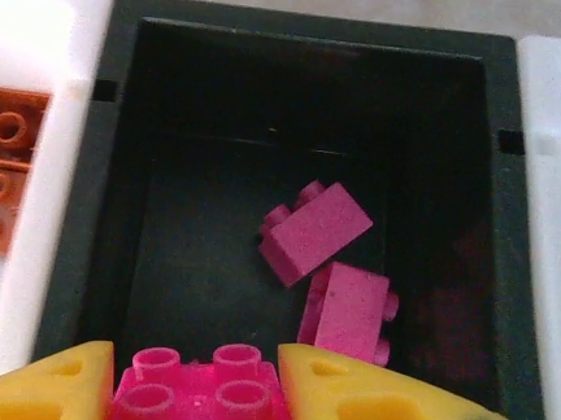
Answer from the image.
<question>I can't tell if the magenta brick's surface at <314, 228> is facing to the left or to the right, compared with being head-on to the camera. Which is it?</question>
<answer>right</answer>
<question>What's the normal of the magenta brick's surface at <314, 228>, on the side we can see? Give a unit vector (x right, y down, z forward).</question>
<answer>[0.13, -0.26, -0.96]</answer>
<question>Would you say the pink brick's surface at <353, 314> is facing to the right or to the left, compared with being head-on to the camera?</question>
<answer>right</answer>
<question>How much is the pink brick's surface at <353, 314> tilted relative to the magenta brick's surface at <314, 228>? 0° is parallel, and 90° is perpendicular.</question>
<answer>2 degrees</answer>
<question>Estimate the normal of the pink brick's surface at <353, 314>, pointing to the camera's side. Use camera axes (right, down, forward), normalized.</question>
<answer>[0.16, -0.26, -0.95]</answer>
